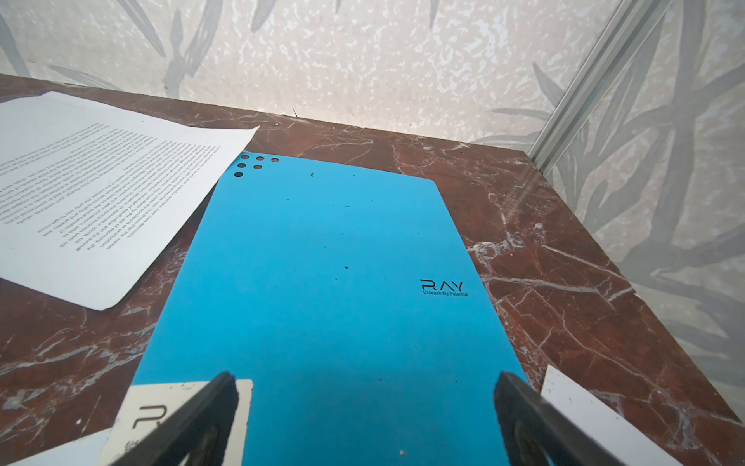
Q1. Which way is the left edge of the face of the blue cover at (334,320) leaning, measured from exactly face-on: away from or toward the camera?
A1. Toward

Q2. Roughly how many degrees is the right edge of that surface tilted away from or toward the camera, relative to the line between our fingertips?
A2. 12 deg away

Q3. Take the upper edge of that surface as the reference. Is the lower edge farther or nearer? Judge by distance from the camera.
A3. Nearer

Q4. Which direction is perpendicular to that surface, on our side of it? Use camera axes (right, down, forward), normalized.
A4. (0.24, -0.70, -0.68)

